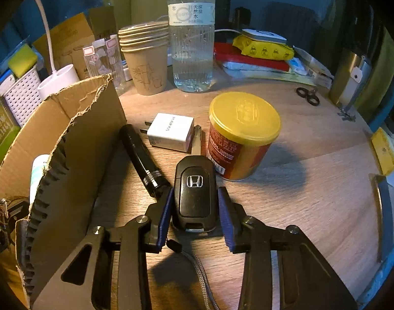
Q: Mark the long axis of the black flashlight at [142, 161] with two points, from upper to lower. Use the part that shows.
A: [123, 125] and [162, 195]
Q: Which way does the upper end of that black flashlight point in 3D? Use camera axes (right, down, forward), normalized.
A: (-0.59, -0.67, 0.44)
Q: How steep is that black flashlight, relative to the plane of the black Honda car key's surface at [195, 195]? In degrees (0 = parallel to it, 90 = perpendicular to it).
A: 1°
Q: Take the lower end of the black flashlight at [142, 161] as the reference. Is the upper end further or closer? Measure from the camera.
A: further
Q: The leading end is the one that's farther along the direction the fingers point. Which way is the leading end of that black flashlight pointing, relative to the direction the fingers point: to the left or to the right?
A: left
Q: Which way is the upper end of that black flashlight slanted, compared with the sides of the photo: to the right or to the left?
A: left
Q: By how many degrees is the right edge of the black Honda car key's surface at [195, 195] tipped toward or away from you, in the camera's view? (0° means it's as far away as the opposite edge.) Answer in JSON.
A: {"direction": "toward", "degrees": 3}
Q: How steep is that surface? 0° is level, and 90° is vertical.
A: 3°
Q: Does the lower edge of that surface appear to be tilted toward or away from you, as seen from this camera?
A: toward
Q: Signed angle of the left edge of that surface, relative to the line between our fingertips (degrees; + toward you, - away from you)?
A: -3
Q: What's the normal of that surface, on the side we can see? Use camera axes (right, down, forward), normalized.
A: (-0.04, -0.55, -0.84)
